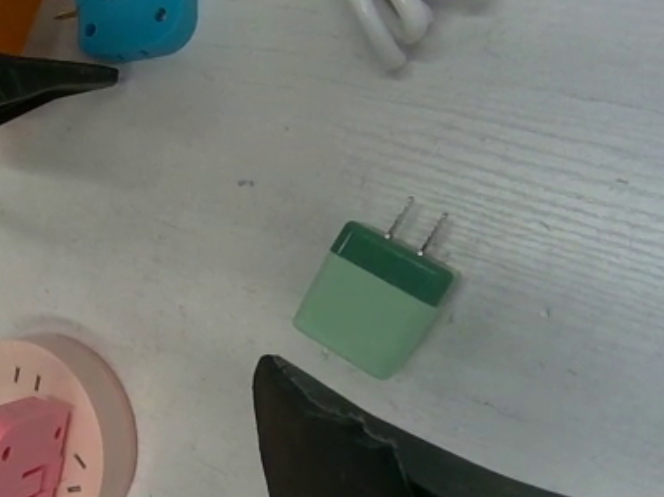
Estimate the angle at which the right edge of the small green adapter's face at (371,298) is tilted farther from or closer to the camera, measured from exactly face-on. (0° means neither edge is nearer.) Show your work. Normal (right, down, forward): (-0.26, -0.03, -0.97)
Result: Closer by 12°
